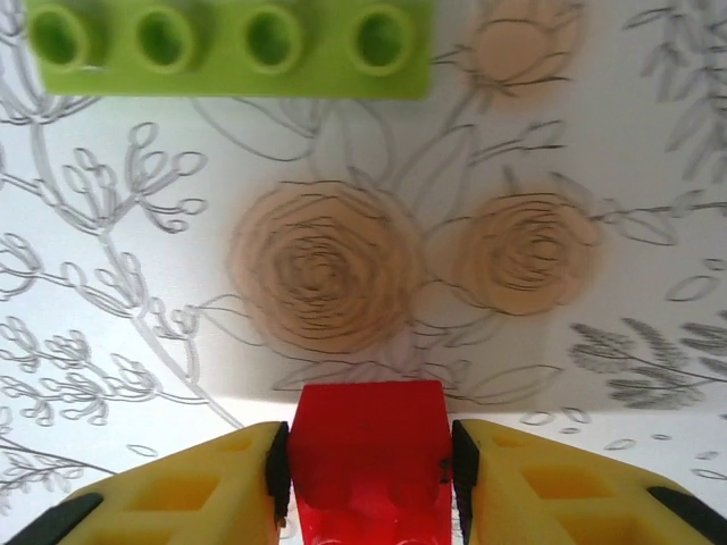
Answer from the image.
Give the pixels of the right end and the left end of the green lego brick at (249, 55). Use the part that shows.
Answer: (430, 61) and (32, 49)
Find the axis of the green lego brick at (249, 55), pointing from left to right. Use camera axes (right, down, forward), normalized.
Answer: [1.00, 0.05, -0.05]
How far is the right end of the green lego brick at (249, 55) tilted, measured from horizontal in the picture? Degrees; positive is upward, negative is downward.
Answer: -2
